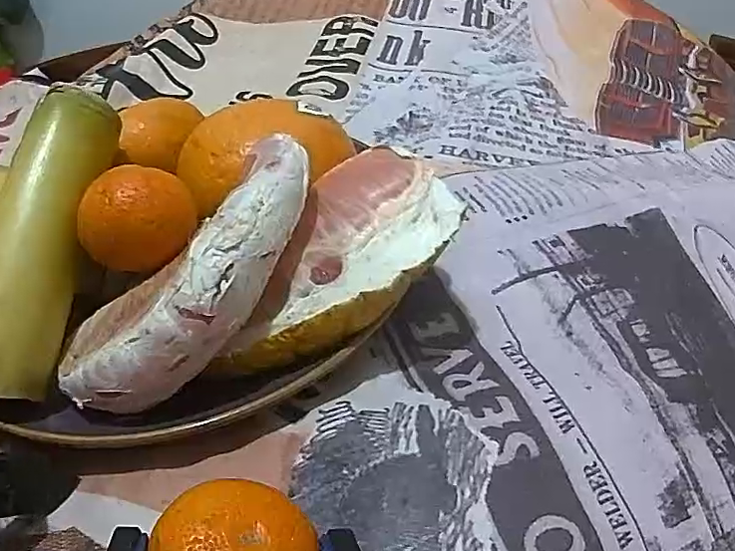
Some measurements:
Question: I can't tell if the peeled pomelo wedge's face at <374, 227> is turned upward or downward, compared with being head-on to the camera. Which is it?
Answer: Upward.

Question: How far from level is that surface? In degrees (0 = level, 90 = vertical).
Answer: 17 degrees.

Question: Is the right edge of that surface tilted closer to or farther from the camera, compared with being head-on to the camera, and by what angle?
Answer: Closer to the camera by 11 degrees.

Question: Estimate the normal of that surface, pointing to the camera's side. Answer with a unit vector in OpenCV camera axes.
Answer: x=-0.15, y=-0.58, z=-0.80

